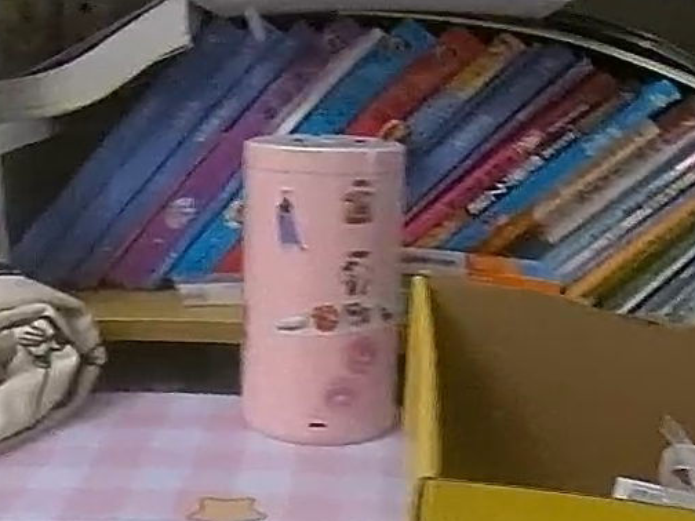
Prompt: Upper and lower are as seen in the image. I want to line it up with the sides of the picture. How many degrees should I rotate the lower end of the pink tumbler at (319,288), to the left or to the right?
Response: Turn it 3° right.

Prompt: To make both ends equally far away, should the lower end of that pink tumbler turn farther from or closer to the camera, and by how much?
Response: Turn it 14° closer to the camera.

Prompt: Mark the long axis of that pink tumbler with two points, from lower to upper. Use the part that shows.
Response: (311,443) and (327,135)

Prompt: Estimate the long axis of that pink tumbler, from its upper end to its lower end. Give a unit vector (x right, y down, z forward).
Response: [-0.07, 0.98, 0.21]

